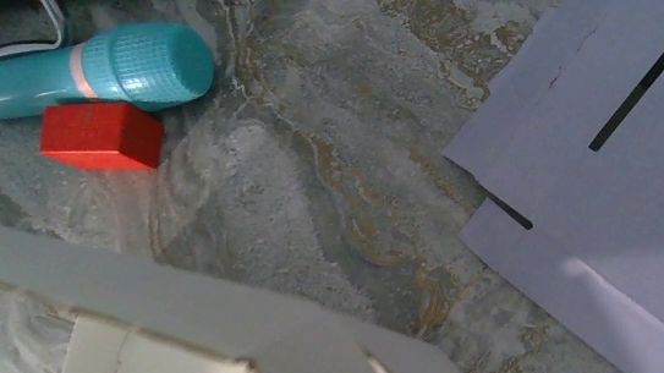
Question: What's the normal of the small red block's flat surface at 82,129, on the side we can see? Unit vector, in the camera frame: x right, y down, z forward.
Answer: (-0.38, -0.29, -0.88)

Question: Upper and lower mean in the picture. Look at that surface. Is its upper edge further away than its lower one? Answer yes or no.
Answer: Yes

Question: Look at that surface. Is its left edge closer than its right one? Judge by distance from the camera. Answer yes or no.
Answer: No

